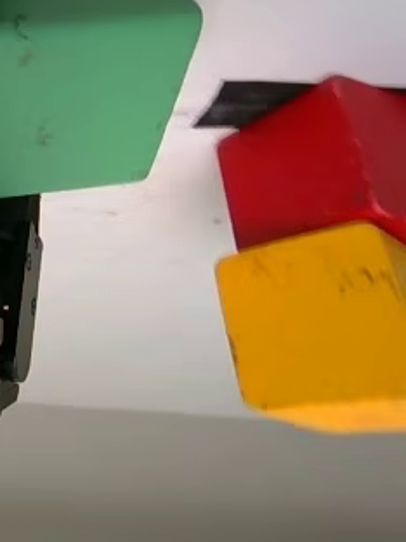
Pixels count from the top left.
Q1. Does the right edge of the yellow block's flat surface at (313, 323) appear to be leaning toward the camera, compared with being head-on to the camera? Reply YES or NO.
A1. YES

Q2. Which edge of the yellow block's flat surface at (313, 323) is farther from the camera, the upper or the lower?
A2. the upper edge

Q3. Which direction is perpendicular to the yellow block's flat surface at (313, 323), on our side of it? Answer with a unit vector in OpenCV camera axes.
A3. [-0.49, -0.18, -0.85]

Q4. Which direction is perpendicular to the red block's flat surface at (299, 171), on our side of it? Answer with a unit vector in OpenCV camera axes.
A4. [-0.75, -0.17, -0.64]

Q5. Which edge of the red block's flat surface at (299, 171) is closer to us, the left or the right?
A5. the right edge

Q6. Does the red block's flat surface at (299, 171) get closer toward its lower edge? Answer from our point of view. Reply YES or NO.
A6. YES

